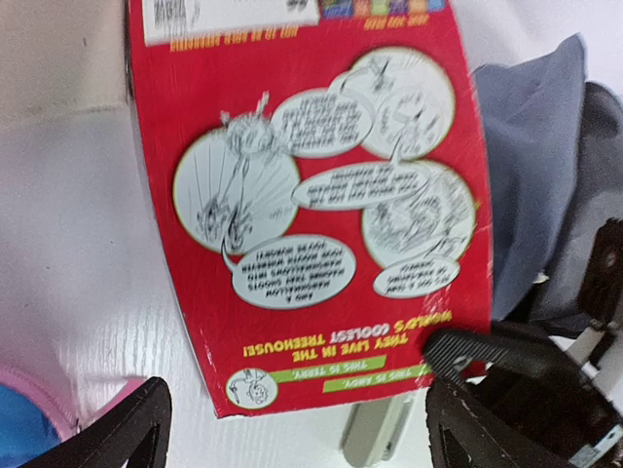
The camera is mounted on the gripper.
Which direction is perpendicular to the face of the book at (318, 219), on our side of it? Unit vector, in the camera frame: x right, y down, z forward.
(0.07, 0.25, -0.96)
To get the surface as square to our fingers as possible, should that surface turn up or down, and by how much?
Turn it down by 12 degrees
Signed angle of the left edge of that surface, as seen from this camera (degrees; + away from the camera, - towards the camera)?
-5
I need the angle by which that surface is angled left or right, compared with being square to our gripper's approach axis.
Right by 3 degrees
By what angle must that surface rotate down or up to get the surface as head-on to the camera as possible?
Turn it up by 12 degrees
